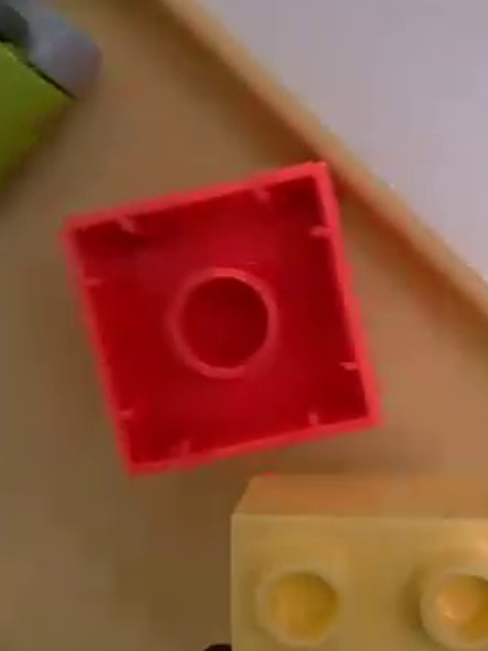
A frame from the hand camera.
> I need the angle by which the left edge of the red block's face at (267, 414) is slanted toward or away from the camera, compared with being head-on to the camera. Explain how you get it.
Normal (right, down, forward): [-0.23, 0.00, -0.97]
Result: 12 degrees away from the camera
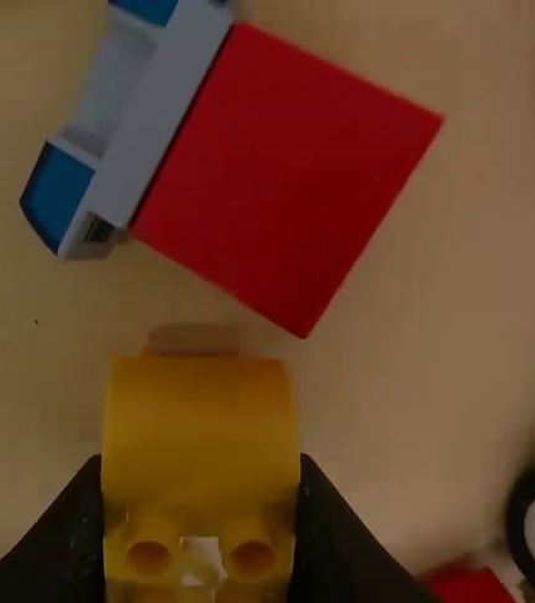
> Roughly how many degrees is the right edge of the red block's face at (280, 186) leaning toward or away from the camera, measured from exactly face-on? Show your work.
Normal (right, down, forward): [-0.14, 0.10, -0.99]
Result: 7 degrees toward the camera
